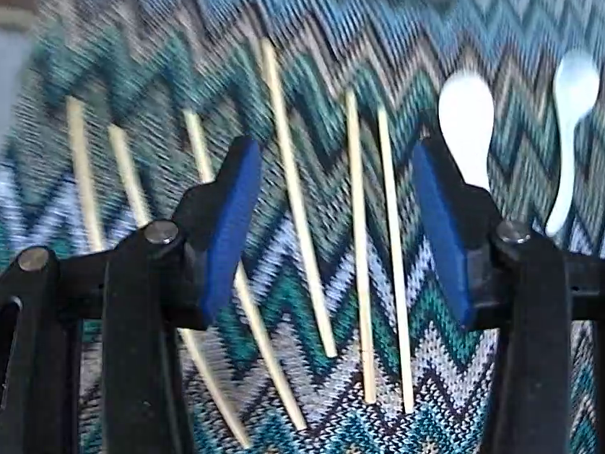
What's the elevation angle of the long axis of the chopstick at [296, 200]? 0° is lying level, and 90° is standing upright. 0°
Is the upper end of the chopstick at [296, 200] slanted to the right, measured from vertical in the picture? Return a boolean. False
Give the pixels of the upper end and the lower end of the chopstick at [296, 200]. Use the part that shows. [266, 38] and [332, 358]
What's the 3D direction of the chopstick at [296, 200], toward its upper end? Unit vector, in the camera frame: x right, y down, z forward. x=-0.19, y=-0.98, z=0.07
